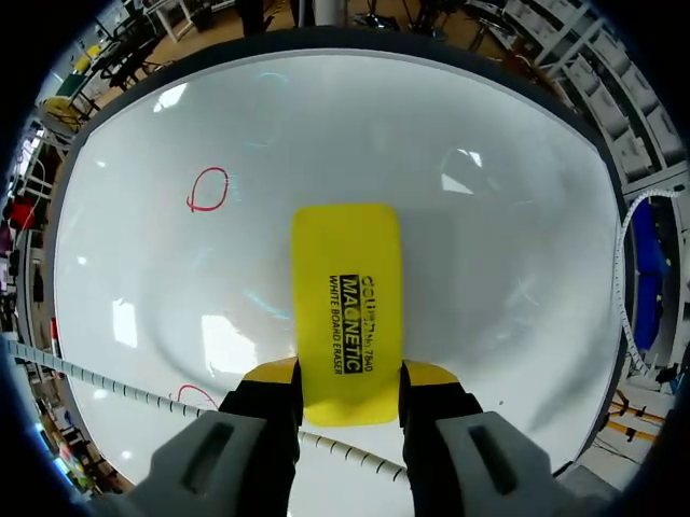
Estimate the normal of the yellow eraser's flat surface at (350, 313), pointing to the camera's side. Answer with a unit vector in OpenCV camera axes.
(0.03, -0.13, -0.99)
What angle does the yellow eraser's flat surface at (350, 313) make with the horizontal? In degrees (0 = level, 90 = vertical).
2 degrees
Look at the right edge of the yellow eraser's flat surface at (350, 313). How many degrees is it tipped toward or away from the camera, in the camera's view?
away from the camera by 3 degrees
